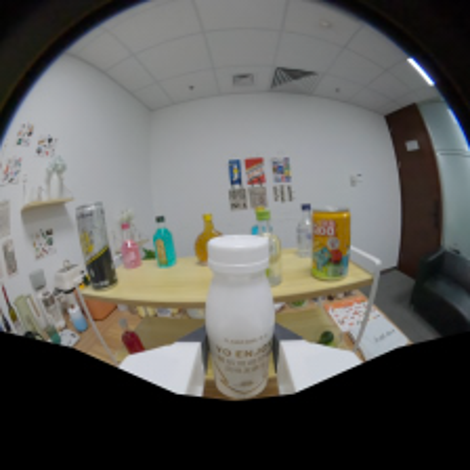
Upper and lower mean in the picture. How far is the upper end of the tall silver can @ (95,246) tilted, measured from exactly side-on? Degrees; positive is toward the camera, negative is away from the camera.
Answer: 8
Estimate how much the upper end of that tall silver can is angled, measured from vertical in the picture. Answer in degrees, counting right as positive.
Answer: -12
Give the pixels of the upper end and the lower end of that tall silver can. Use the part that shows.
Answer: (88,204) and (107,288)
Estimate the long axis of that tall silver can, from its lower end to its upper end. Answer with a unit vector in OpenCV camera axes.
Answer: x=-0.10, y=-0.98, z=-0.20
